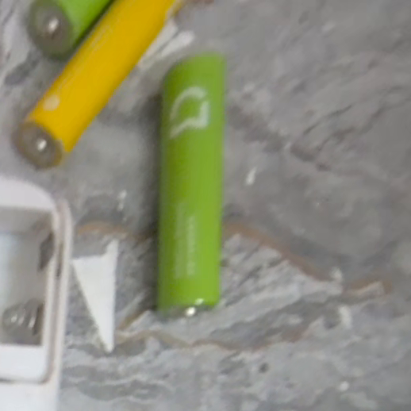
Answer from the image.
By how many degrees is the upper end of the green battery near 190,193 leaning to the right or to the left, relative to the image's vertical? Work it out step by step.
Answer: Ends: upper 194,55; lower 187,312
Result: To the right by 2 degrees.
